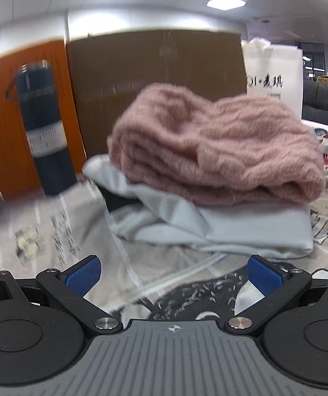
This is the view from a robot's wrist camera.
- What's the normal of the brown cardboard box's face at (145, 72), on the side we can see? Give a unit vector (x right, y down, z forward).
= (0.37, 0.37, -0.85)
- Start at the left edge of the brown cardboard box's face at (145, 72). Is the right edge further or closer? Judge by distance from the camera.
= Further
